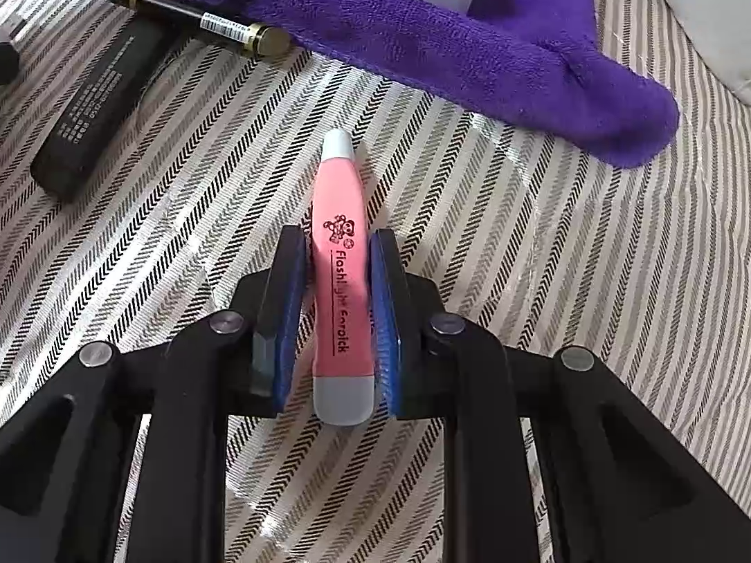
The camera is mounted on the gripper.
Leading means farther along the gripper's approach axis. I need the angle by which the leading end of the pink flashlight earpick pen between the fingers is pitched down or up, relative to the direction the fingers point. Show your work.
Ends: upper [335, 129]; lower [346, 425]
Axis, lower to upper (right, down, forward): x=-0.06, y=-0.99, z=0.12
Fingers: x=-0.08, y=-0.57, z=0.82
Result: up by 48 degrees
